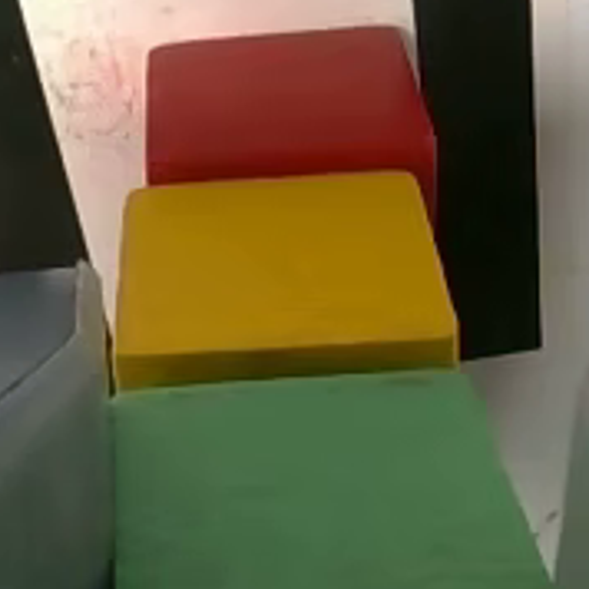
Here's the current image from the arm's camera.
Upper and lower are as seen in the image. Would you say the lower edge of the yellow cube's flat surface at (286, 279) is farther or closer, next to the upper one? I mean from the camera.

Closer

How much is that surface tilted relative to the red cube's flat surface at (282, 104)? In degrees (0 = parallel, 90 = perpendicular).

2 deg

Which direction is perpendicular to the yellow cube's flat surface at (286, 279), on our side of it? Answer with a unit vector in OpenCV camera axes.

[-0.01, -0.84, -0.54]

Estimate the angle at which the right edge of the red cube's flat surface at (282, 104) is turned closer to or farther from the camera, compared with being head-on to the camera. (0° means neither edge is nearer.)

Closer by 4 deg

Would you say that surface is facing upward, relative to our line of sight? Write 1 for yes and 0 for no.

1

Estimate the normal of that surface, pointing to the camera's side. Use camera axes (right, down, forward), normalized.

[-0.02, -0.82, -0.58]

